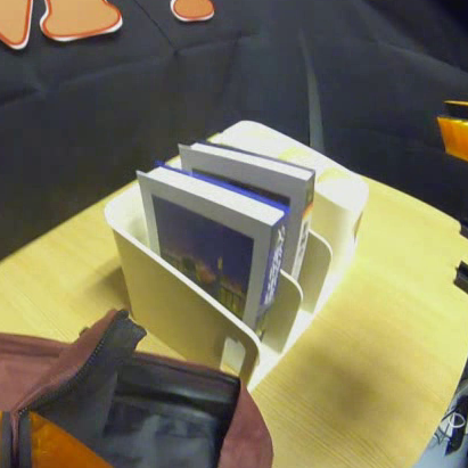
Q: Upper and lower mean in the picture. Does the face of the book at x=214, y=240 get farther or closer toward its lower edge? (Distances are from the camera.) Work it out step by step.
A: Normal (right, down, forward): (-0.58, 0.44, -0.69)
Result: Farther.
